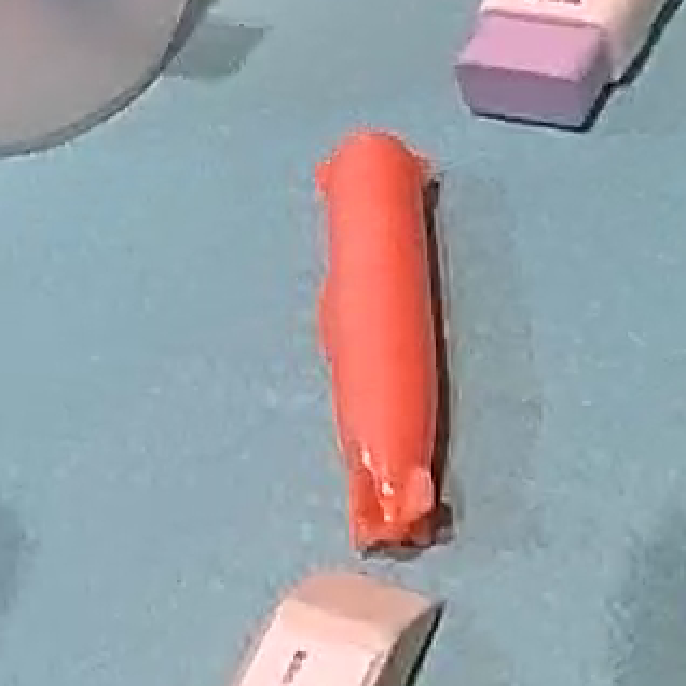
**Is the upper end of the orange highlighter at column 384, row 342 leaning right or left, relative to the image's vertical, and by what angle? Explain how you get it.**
Ends: upper column 367, row 129; lower column 403, row 555
Result: Left by 5 degrees

